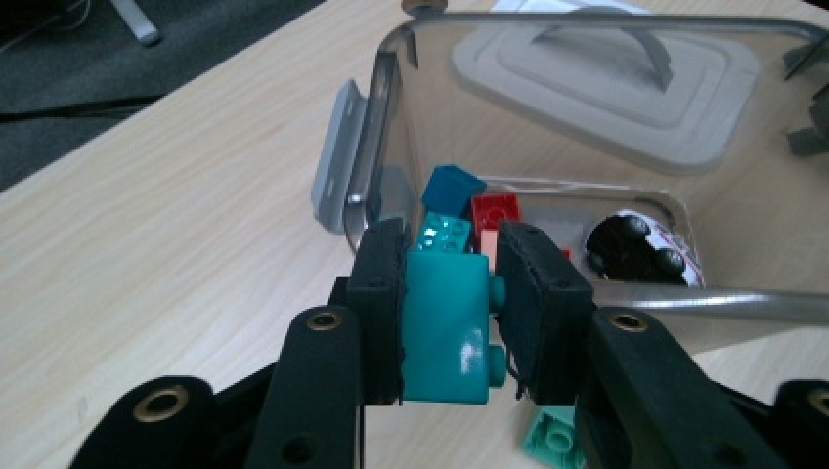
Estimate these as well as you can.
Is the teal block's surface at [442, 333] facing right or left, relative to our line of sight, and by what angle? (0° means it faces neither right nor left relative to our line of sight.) 0°
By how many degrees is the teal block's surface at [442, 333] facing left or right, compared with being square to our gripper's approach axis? left by 5°
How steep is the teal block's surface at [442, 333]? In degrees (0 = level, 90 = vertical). 6°
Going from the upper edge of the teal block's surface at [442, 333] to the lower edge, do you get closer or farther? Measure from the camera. closer
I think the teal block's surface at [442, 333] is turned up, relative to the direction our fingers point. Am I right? yep
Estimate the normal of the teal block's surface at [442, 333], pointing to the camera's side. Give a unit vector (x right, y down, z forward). (-0.06, -0.39, -0.92)
